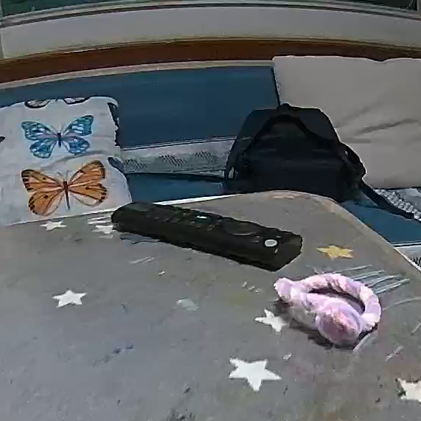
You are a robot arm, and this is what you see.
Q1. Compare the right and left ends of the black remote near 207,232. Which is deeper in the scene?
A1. Left.

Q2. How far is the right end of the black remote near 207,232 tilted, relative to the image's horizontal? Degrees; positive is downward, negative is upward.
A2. 14

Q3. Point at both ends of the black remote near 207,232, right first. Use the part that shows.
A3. 300,256 and 113,211

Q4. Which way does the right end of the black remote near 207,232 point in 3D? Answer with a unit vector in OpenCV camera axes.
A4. [0.81, 0.17, -0.57]

